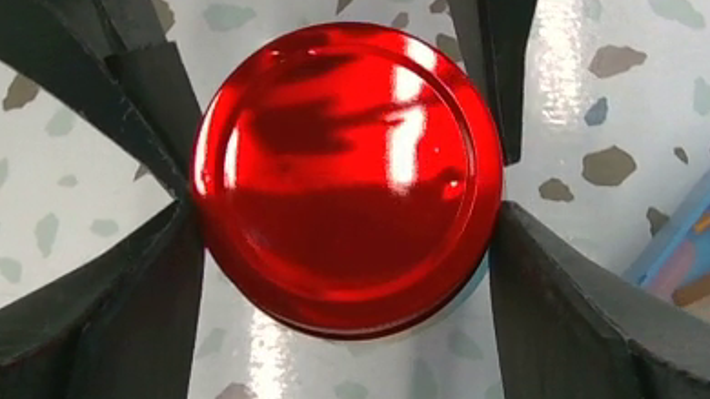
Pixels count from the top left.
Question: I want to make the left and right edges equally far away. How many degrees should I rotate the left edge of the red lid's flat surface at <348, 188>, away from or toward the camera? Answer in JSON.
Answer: {"turn": "toward", "degrees": 6}

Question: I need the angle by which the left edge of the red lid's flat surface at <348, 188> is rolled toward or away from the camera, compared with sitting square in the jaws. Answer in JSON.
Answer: {"direction": "away", "degrees": 6}

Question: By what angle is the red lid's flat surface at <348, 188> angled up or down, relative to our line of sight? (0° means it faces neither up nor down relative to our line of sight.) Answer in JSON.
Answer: {"direction": "up", "degrees": 10}

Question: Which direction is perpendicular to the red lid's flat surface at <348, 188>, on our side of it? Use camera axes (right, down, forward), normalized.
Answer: x=-0.10, y=-0.16, z=-0.98

